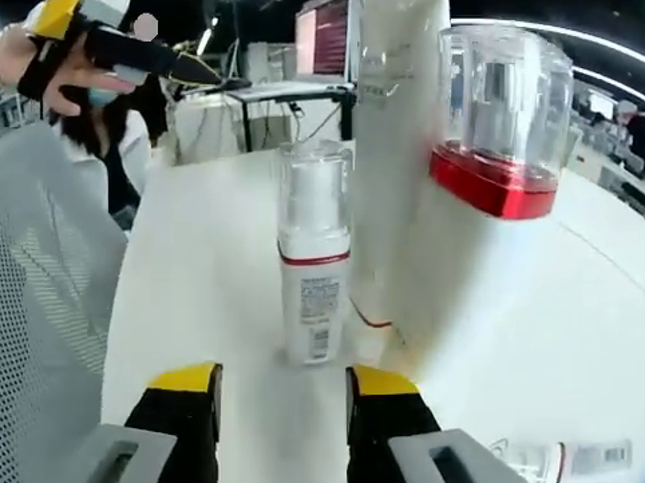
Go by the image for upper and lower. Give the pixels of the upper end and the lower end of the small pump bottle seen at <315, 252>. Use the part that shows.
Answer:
<311, 139> and <314, 364>
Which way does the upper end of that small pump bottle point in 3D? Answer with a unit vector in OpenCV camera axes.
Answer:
[0.00, -0.89, -0.46]
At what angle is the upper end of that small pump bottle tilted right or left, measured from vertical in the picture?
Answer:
1 deg left.
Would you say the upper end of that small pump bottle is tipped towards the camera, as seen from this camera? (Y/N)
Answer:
Y
